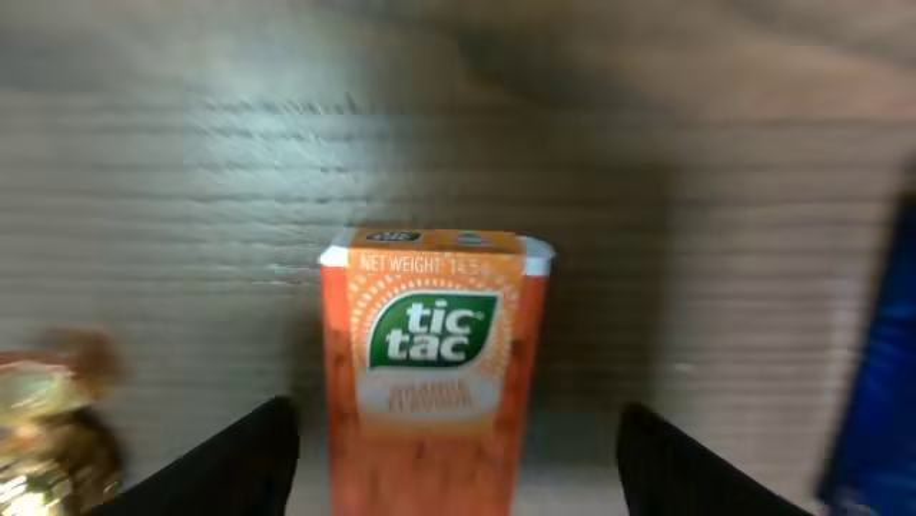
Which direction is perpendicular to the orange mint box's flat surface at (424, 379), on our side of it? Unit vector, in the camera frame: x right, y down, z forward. (0.06, 0.26, -0.96)
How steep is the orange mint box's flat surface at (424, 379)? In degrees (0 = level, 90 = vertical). 2 degrees
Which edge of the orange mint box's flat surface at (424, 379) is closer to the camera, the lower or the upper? the upper edge
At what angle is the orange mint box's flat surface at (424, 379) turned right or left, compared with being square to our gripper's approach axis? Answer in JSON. {"direction": "right", "degrees": 6}
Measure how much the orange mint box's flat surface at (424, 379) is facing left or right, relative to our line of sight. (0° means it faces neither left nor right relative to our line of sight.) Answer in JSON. {"direction": "none", "degrees": 0}
